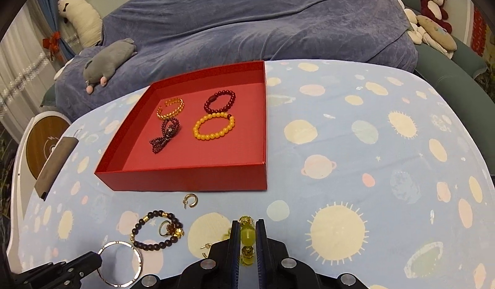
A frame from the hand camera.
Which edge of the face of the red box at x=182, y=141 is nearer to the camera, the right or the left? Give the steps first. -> Normal (right, down, forward): [-0.15, -0.67, -0.73]
Result: The right edge
